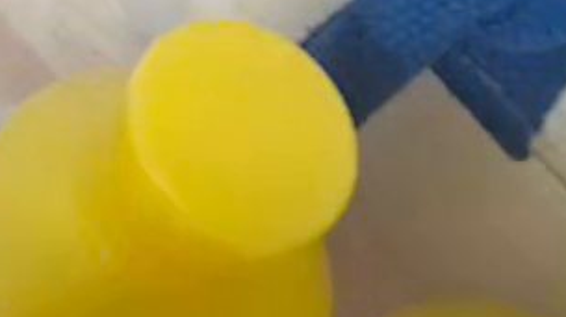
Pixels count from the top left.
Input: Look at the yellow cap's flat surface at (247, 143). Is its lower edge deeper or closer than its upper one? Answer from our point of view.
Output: Closer
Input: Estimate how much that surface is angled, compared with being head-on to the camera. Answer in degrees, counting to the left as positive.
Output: -20
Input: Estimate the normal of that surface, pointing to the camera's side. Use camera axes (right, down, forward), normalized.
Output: (0.34, -0.35, -0.87)
